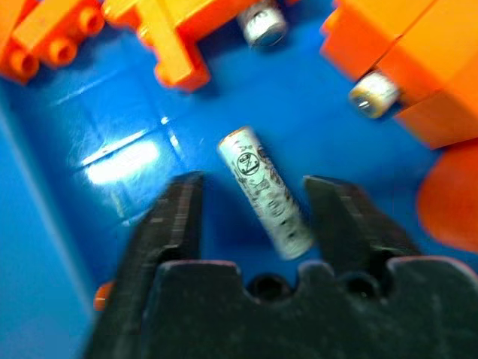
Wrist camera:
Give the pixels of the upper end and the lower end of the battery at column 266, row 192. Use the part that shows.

column 231, row 133 and column 302, row 254

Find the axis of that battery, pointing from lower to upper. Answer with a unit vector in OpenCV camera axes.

x=-0.51, y=-0.85, z=-0.13

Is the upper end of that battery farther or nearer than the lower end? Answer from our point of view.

nearer

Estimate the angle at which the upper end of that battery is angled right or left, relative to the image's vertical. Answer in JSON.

{"direction": "left", "degrees": 31}

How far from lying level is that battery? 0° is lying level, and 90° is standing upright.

11 degrees

